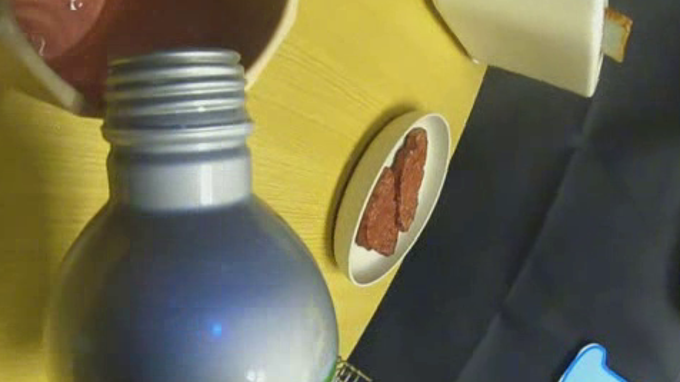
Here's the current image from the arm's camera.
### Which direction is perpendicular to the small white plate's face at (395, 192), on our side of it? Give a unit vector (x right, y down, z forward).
(0.82, 0.32, -0.48)

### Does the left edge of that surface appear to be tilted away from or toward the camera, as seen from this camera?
toward the camera

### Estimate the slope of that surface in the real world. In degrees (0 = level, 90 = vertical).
2 degrees

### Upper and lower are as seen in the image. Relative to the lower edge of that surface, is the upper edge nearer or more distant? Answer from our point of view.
nearer

